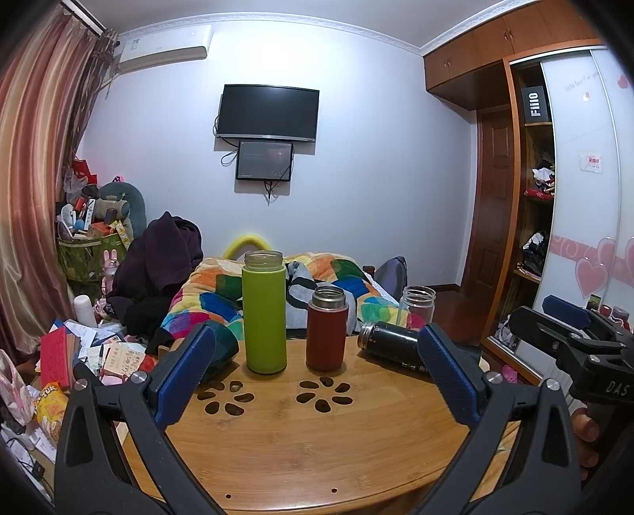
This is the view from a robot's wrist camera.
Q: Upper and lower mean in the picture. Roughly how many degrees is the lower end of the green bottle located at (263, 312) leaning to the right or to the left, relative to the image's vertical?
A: Right by 3 degrees.
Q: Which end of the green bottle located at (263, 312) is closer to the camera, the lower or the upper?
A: Upper.
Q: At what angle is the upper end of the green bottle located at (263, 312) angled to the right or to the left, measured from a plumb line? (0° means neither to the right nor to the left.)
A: Left by 1 degree.
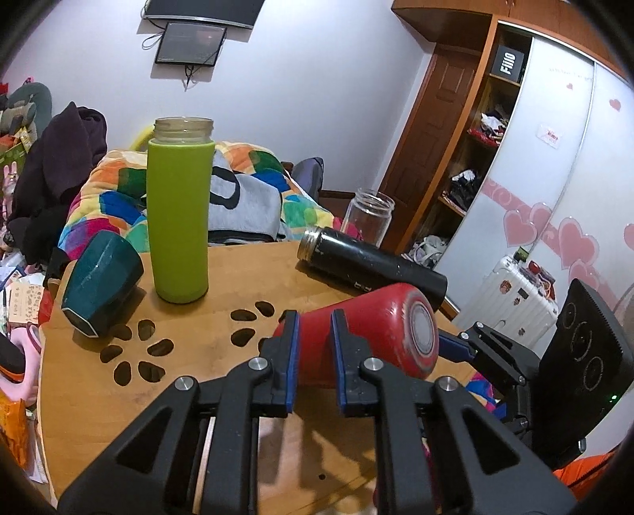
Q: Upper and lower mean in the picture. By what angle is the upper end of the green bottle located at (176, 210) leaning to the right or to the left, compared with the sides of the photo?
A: 0 degrees.
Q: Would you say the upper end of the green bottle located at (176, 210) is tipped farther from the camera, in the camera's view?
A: No.
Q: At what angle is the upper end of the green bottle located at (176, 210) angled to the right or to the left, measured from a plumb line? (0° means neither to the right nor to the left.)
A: Left by 1 degree.
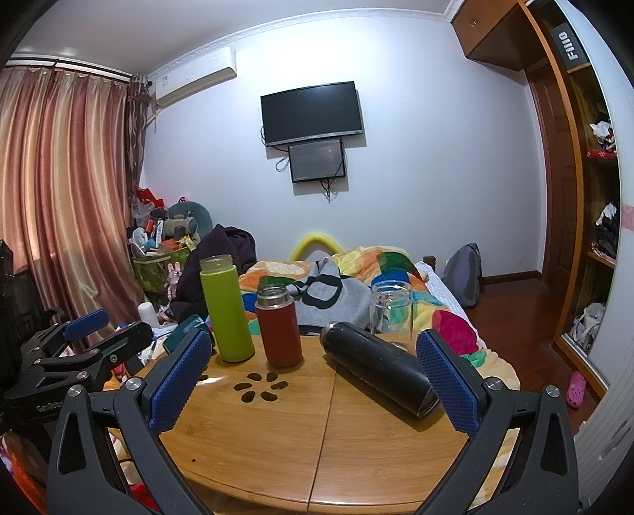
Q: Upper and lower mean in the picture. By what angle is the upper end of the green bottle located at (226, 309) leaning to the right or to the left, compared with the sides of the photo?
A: Left by 14 degrees.
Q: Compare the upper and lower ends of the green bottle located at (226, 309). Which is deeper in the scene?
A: Lower.
